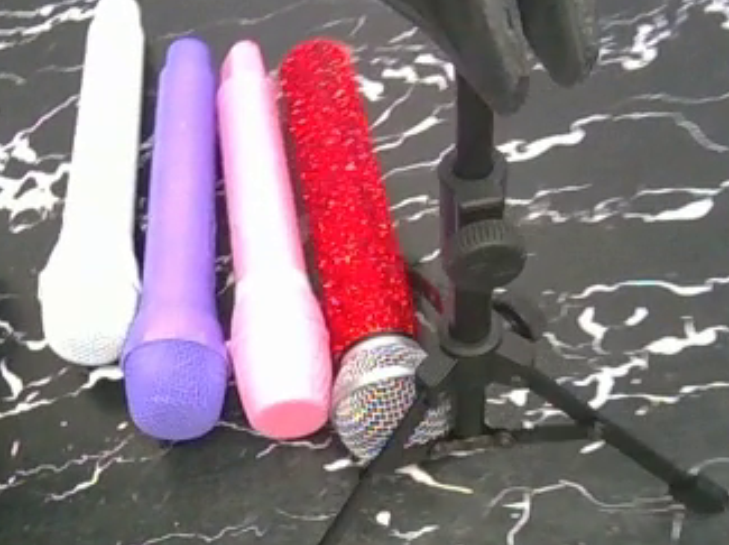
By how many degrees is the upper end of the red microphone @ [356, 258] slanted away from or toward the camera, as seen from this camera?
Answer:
41 degrees away
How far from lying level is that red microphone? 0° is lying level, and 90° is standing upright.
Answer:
2 degrees
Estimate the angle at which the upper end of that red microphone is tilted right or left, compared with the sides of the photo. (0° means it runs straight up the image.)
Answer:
11 degrees left
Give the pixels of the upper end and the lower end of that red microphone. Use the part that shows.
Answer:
[315, 39] and [393, 456]
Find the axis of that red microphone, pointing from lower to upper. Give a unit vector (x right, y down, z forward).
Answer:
[-0.16, -0.77, 0.62]
